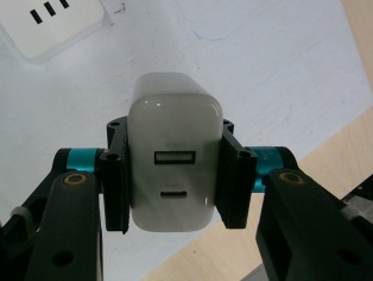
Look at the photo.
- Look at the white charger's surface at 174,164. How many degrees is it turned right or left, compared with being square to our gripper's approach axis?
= 0°
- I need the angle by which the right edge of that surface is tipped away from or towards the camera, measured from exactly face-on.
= 8° away
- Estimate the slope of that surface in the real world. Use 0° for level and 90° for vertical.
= 15°
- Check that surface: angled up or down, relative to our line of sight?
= Down
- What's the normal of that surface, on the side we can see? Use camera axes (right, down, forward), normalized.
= x=0.17, y=0.30, z=-0.94
